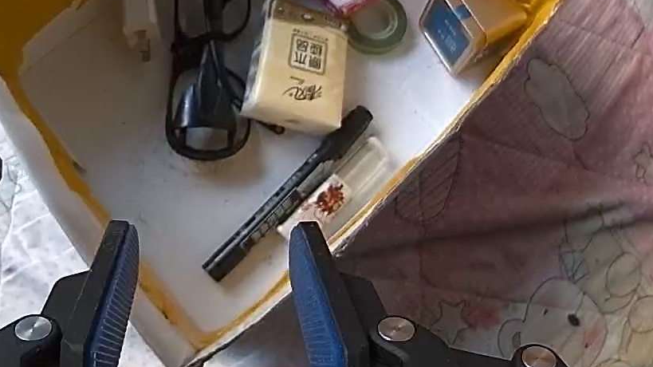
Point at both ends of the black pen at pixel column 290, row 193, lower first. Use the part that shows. column 209, row 274 and column 367, row 109
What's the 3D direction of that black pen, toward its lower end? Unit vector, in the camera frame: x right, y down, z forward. x=-0.66, y=0.72, z=-0.22
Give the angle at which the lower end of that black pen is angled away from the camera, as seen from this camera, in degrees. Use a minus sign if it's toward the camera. -10
